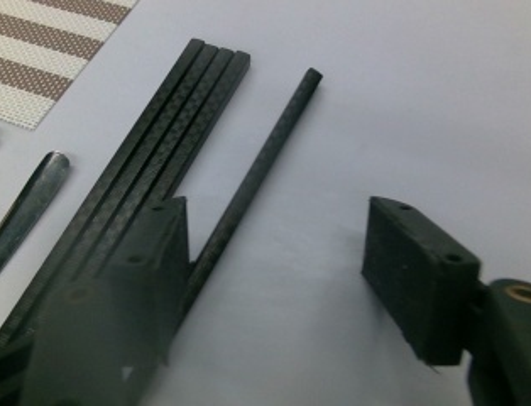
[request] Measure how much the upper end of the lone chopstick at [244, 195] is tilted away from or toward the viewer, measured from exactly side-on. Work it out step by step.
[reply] Ends: upper [315, 70]; lower [174, 320]
Axis, lower to upper (right, down, forward): x=0.43, y=-0.81, z=0.40
Result: away from the viewer by 27 deg
